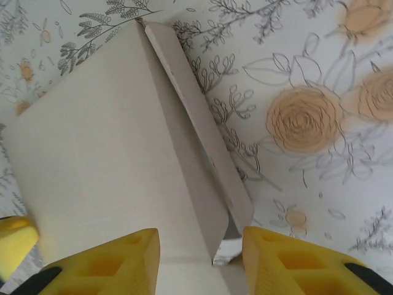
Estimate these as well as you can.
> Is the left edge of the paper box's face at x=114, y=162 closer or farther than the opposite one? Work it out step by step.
Normal (right, down, forward): [-0.51, 0.17, -0.84]
Result: farther
